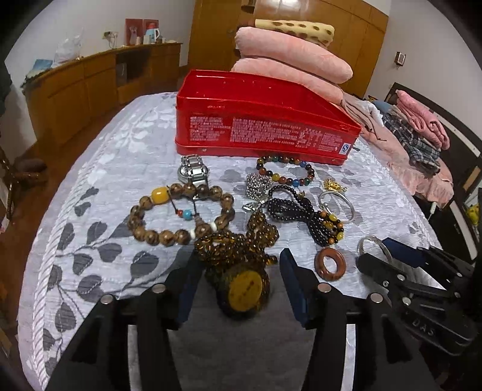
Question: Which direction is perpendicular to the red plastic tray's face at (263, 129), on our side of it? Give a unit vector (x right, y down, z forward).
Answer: [0.17, 0.73, -0.67]

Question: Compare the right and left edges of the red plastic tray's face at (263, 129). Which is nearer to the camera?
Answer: left

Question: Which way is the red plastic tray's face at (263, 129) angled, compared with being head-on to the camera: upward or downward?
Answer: down

